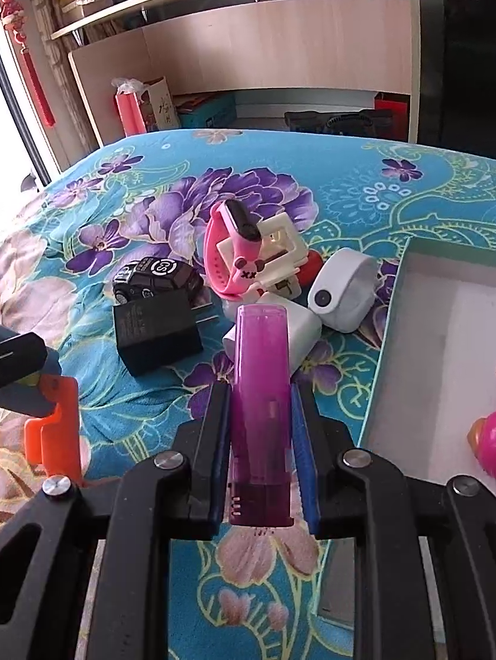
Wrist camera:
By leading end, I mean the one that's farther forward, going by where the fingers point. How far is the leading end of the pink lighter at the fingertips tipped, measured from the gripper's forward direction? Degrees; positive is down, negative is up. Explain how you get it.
Ends: upper [262, 303]; lower [260, 526]
Axis, lower to upper (right, down, forward): [0.02, -0.91, 0.42]
Fingers: [0.02, -0.34, 0.94]
Result: -45
